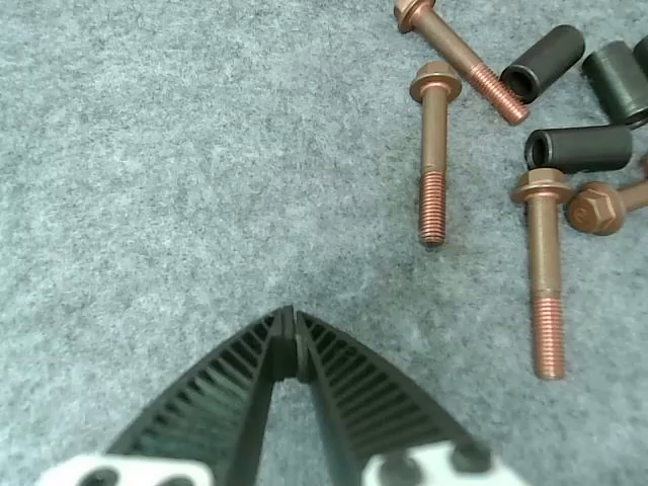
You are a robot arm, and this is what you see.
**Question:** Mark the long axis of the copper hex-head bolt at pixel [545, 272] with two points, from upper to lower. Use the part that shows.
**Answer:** [540, 168] and [550, 379]

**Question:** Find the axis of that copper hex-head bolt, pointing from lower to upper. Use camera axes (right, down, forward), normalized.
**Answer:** [0.09, -0.96, 0.27]

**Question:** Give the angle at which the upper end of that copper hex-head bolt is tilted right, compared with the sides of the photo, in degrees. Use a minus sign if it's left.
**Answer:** -3

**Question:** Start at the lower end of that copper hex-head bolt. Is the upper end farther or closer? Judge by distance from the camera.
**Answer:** farther

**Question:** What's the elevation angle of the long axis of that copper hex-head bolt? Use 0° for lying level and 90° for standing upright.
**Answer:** 5 degrees

